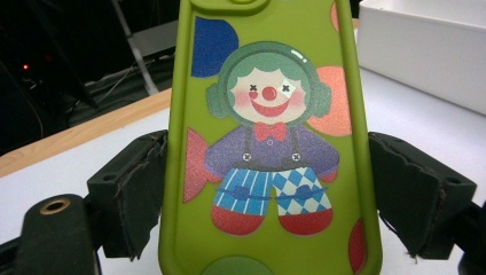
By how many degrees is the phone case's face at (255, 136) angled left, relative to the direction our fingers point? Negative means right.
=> -1
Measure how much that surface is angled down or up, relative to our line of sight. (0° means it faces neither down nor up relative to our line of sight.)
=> 14° up
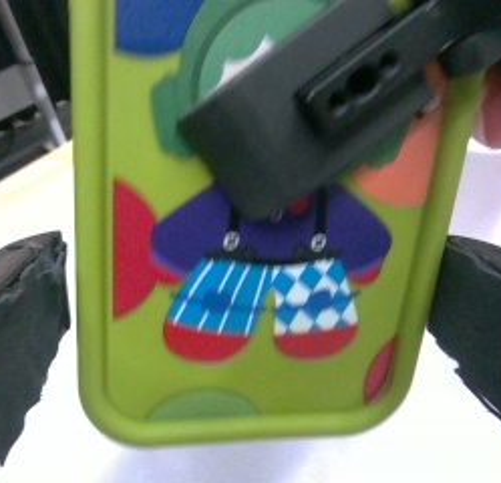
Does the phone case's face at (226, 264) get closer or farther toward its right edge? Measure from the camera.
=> farther
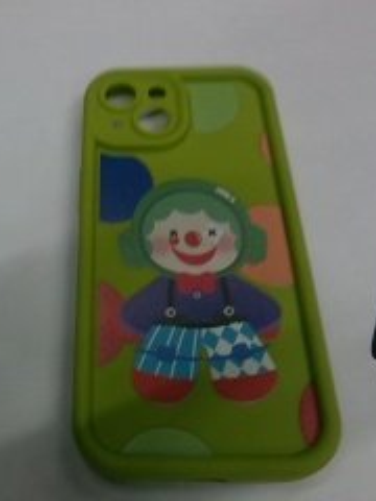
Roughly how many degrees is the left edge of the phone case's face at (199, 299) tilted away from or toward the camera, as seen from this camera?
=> 8° toward
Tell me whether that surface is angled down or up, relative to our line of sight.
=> up
